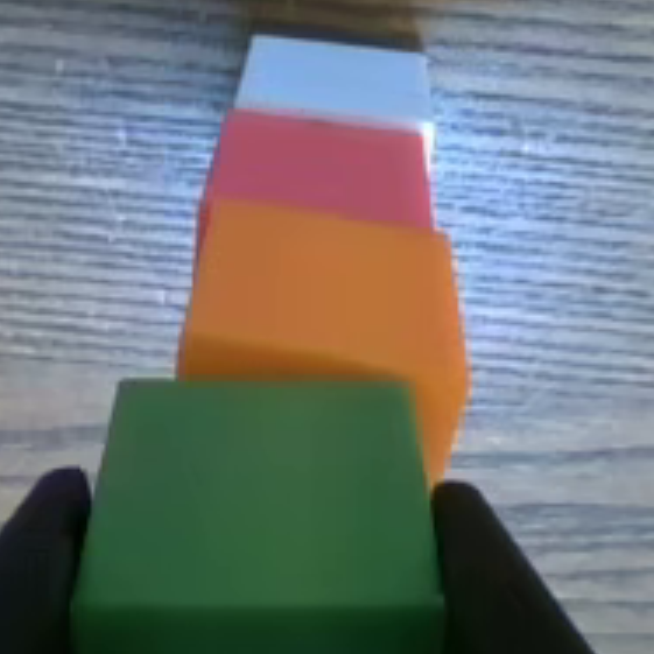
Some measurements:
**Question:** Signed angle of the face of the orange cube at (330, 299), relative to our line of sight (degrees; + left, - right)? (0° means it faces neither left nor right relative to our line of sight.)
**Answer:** -9

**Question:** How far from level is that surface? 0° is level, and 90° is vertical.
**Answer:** 77°

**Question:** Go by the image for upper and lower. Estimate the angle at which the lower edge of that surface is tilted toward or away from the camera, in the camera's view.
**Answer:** toward by 46°

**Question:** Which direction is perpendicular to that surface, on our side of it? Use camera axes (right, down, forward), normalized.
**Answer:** x=0.11, y=-0.70, z=-0.71

